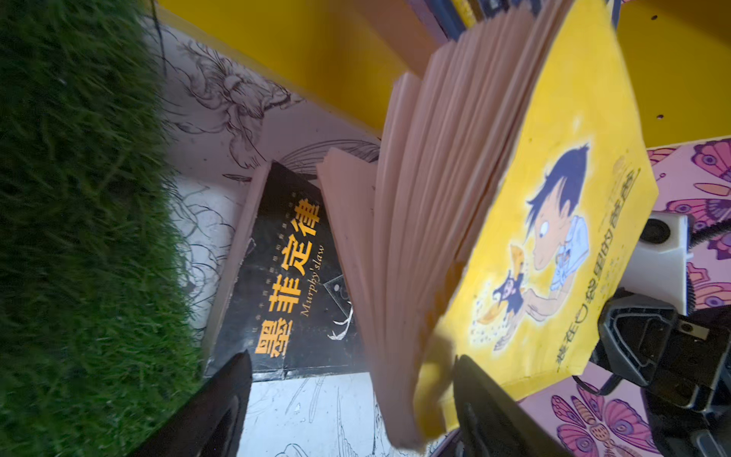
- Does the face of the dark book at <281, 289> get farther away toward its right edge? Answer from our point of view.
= Yes
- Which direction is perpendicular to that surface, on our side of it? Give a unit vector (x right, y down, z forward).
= (0.79, 0.05, -0.61)
